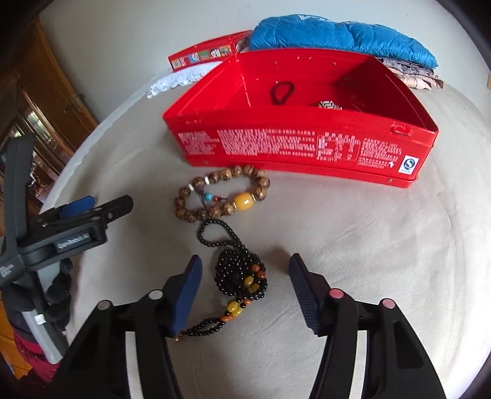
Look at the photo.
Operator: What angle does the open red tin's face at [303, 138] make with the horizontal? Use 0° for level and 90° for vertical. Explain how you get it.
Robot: Normal (right, down, forward): x=-0.28, y=0.81, z=-0.52
Up: x=-0.22, y=-0.55, z=-0.80
Result: 88°
